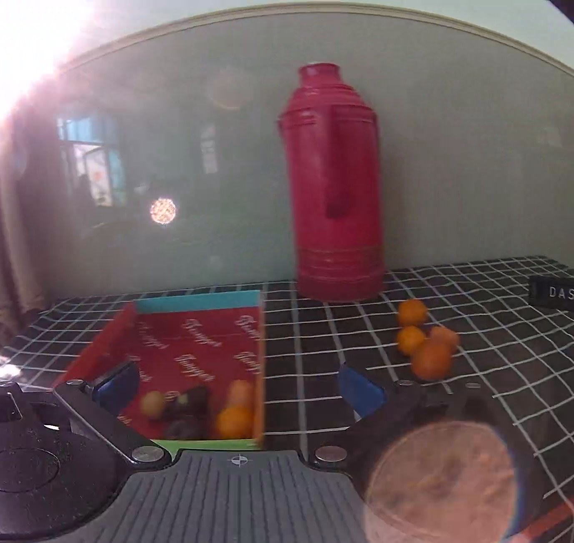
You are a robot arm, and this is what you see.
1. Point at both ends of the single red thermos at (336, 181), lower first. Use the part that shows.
(342, 302) and (320, 62)
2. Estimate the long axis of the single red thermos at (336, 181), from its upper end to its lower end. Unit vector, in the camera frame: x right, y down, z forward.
(0.09, 0.94, 0.34)
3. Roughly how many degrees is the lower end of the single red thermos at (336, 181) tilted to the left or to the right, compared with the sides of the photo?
5° right.
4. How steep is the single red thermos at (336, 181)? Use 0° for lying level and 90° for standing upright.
88°.
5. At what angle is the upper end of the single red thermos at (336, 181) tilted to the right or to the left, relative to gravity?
0°.
